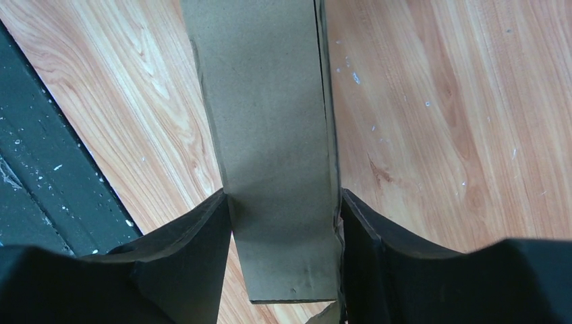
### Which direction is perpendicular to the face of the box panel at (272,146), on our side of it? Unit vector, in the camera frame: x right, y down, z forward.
(-0.11, 0.32, -0.94)

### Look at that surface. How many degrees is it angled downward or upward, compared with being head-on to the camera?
16 degrees down

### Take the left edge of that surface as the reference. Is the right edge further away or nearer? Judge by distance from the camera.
Nearer

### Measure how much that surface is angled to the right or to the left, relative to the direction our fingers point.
7 degrees left

